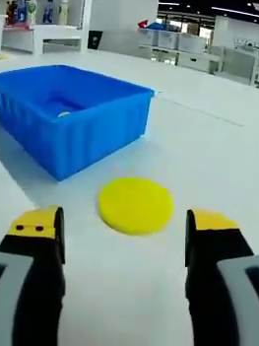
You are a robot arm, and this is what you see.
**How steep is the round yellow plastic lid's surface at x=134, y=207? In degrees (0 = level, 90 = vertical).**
2 degrees

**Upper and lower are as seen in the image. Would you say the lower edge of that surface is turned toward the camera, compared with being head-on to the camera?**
yes

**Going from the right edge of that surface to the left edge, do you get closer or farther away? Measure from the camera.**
closer

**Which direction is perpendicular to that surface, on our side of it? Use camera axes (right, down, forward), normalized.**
x=0.12, y=-0.75, z=-0.65

